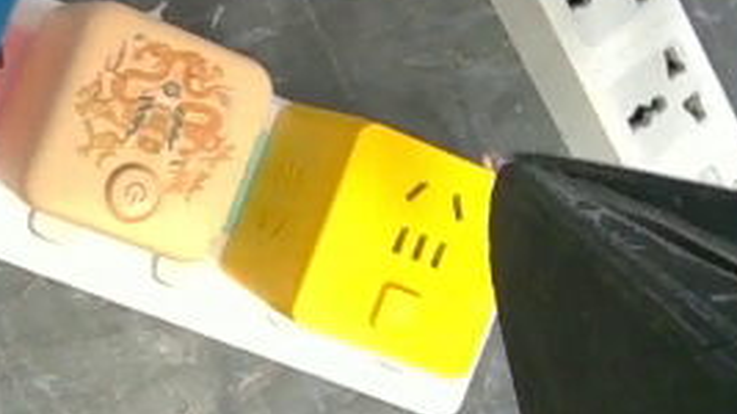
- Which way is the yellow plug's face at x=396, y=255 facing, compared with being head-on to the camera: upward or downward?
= downward
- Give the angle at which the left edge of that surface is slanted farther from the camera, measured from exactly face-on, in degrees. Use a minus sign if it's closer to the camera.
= -27
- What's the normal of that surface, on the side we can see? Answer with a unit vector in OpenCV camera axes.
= [0.43, 0.15, -0.89]
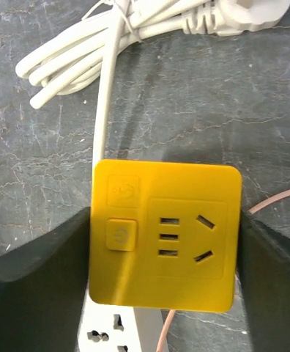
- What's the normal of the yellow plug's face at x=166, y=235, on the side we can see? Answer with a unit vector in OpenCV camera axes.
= [-0.11, 0.01, -0.99]
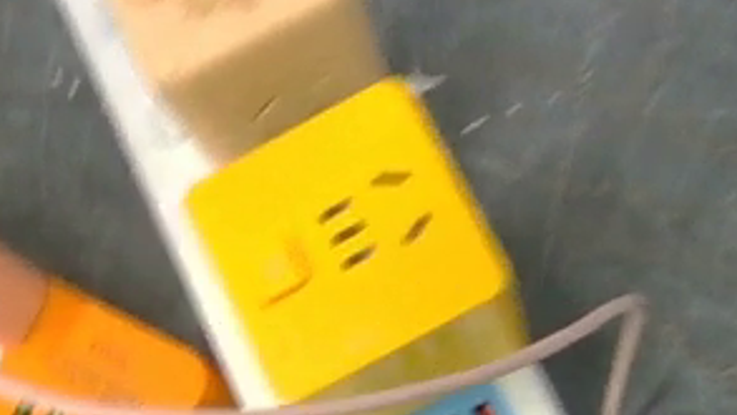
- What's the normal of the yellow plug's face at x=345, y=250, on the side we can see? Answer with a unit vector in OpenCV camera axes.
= [-0.21, -0.36, -0.91]
